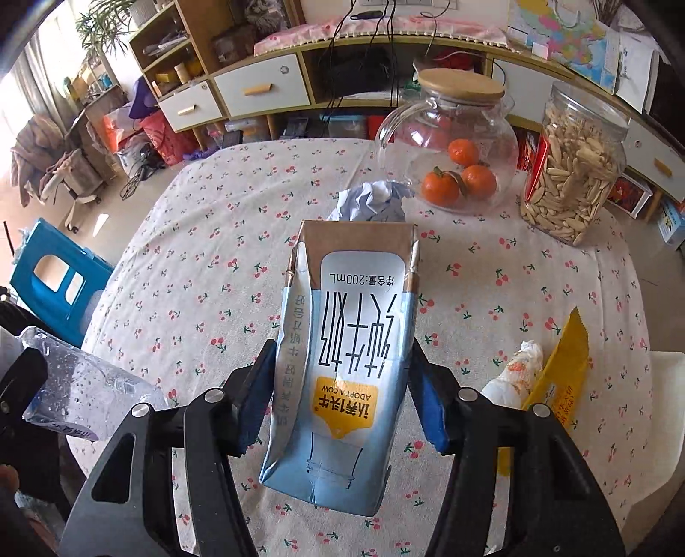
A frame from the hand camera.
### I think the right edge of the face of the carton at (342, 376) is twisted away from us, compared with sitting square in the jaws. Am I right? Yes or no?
No

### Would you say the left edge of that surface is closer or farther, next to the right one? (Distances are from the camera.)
Farther

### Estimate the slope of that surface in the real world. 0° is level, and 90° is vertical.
14°

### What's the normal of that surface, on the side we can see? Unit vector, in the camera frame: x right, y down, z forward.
(-0.25, -0.27, -0.93)

